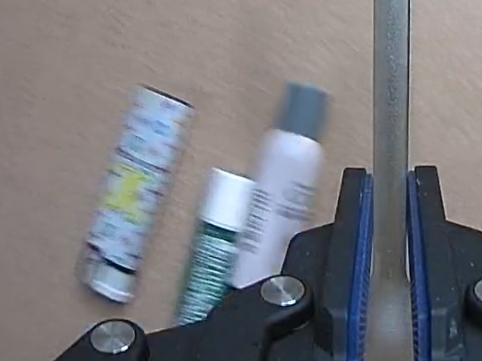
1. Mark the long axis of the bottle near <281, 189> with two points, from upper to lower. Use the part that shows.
<311, 86> and <254, 292>
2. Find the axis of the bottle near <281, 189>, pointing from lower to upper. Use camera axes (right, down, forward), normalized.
x=0.29, y=-0.96, z=0.06
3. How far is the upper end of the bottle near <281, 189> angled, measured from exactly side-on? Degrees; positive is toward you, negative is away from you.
-4
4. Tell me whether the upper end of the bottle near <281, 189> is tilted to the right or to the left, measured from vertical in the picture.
To the right.
